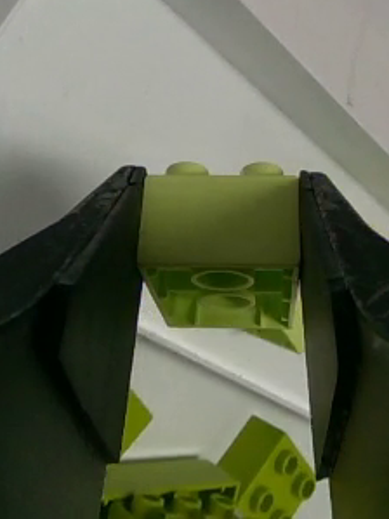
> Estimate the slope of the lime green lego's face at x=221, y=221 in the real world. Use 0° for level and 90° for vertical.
49 deg
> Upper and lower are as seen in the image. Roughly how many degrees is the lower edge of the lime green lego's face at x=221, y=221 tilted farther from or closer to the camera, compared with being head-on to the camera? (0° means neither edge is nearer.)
closer by 17 deg
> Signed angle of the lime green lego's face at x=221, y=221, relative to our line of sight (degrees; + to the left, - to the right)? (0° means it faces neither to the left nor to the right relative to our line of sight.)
1
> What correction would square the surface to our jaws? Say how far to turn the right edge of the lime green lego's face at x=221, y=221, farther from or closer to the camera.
turn it closer to the camera by 2 deg
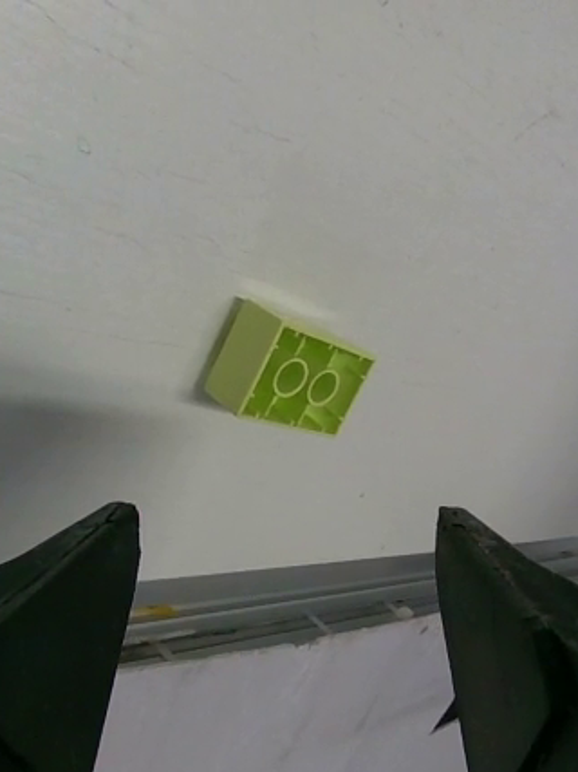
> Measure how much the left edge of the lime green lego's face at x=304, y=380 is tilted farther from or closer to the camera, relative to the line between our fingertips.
closer by 39 deg
